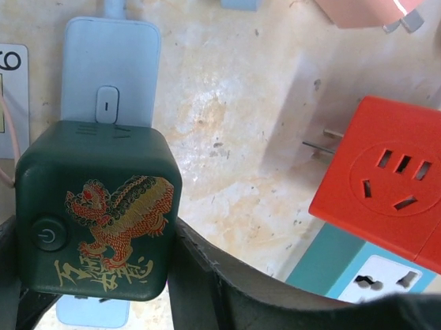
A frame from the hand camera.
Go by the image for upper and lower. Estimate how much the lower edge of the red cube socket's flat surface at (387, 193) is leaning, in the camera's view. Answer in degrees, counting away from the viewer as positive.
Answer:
6
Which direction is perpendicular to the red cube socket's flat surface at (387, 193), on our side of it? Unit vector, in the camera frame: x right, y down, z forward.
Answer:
(-0.49, 0.04, -0.87)
